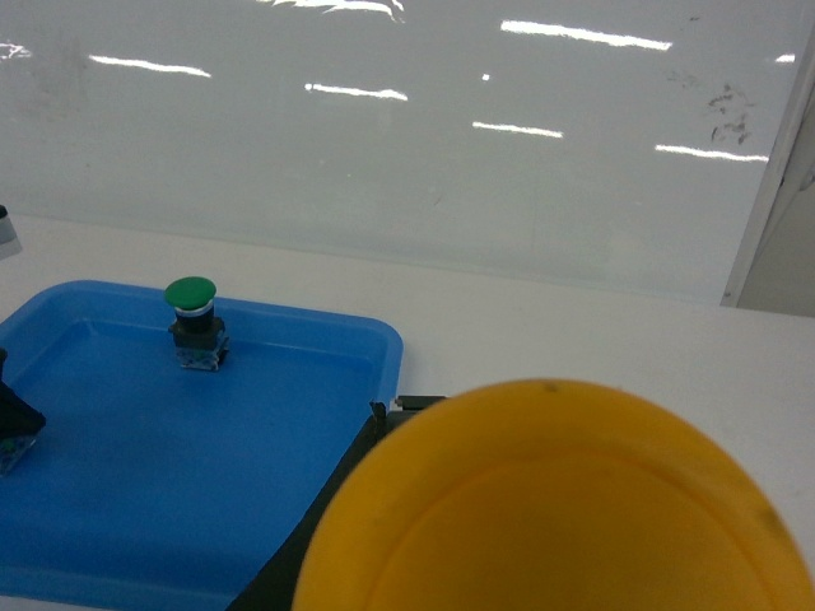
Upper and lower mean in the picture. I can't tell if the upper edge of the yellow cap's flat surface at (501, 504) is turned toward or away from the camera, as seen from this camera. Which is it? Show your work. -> Normal (right, down, forward): [-0.12, -0.67, -0.73]
Result: away from the camera
